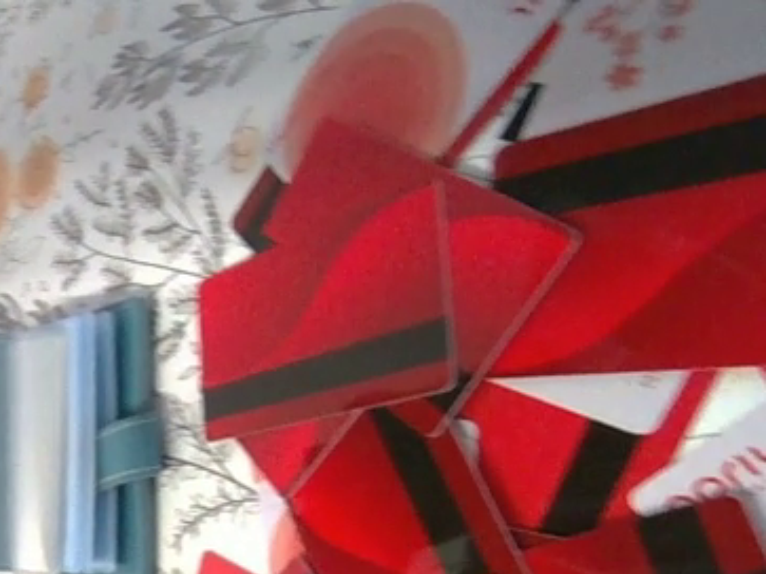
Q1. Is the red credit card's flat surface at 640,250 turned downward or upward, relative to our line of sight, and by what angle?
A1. Upward by 11 deg

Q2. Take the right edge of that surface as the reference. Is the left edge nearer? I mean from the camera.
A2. No

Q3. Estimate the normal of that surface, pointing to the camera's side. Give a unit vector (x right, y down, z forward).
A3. [-0.60, -0.14, -0.79]

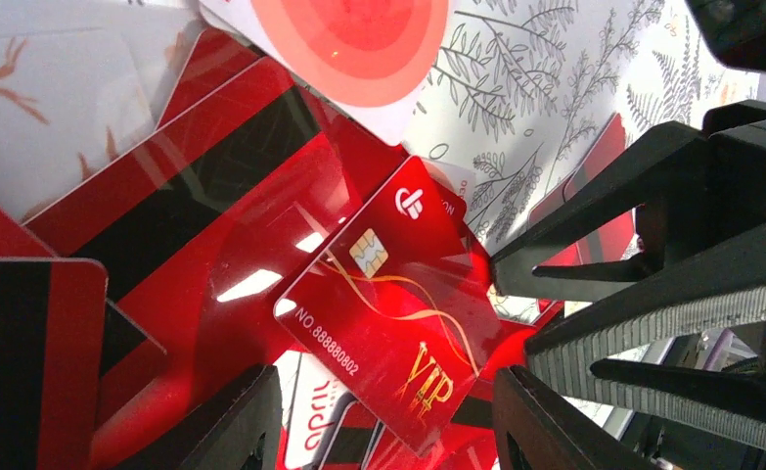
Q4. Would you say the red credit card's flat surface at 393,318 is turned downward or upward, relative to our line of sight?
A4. Downward

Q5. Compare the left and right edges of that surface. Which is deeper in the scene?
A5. The right edge

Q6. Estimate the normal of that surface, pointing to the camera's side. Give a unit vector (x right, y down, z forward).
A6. [0.67, 0.18, -0.72]

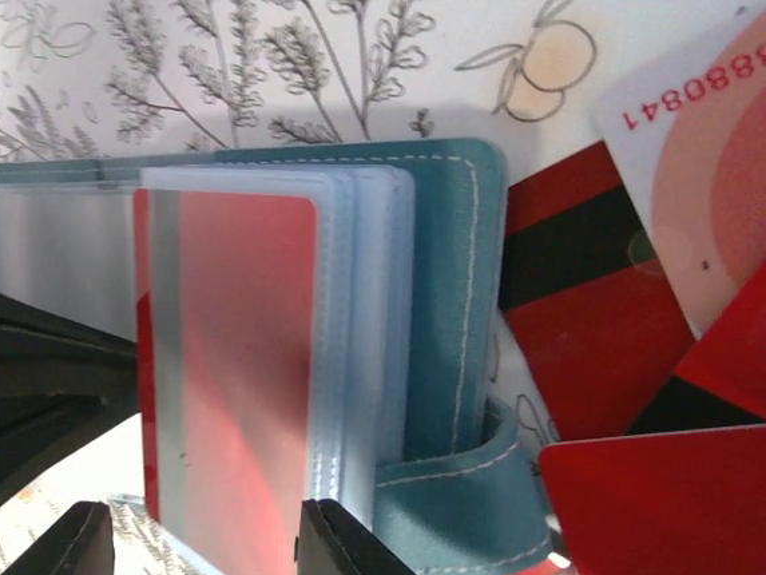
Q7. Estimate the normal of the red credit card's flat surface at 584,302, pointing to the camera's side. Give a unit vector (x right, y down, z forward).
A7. [-0.49, 0.14, -0.86]

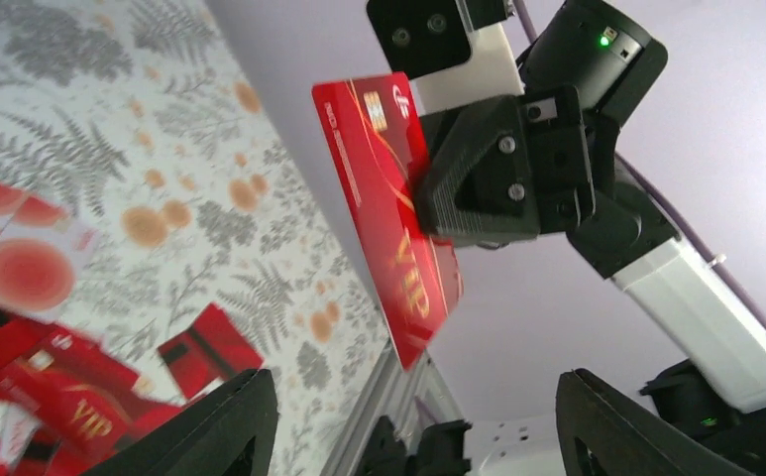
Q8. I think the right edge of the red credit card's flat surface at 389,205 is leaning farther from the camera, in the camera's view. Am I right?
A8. Yes

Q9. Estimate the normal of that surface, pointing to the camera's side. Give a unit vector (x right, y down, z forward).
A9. [0.80, -0.09, -0.60]

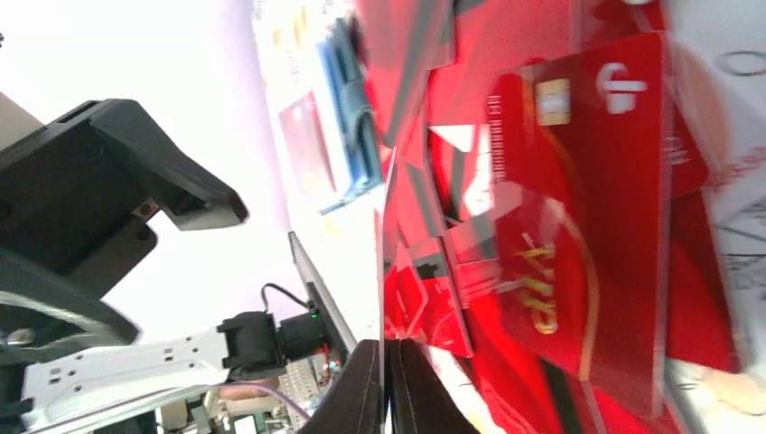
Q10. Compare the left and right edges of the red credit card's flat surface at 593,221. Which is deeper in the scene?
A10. The left edge

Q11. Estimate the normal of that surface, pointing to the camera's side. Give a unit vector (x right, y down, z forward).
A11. [-0.92, 0.20, -0.34]

